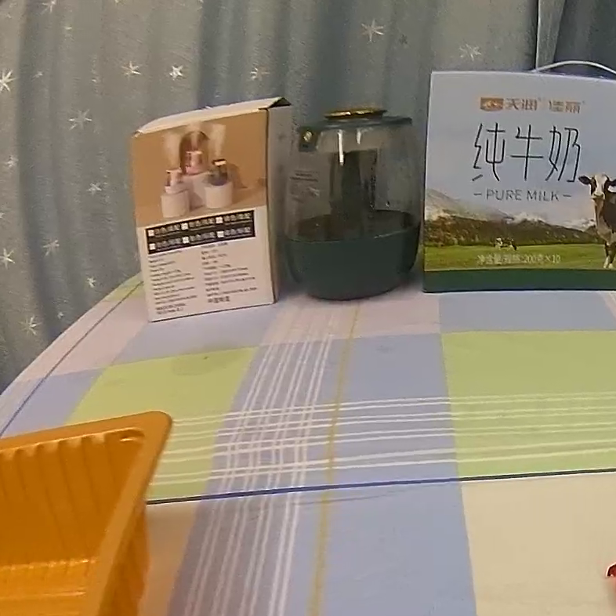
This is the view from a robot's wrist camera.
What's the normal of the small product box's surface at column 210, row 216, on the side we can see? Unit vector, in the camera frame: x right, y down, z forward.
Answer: (-0.13, 0.34, -0.93)
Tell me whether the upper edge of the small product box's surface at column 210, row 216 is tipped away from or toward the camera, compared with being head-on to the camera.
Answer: toward
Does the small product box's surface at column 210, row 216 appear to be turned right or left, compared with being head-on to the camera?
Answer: left
